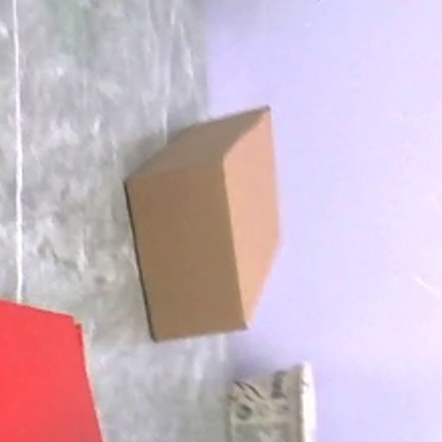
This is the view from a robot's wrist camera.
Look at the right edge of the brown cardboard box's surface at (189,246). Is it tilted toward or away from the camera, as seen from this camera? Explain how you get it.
Normal (right, down, forward): [-0.17, 0.26, -0.95]
Result: toward
